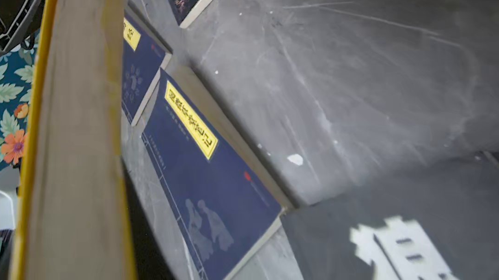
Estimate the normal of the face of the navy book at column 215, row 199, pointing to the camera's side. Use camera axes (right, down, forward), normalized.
(-0.65, -0.01, -0.76)
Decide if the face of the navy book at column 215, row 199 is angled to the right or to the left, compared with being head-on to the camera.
left
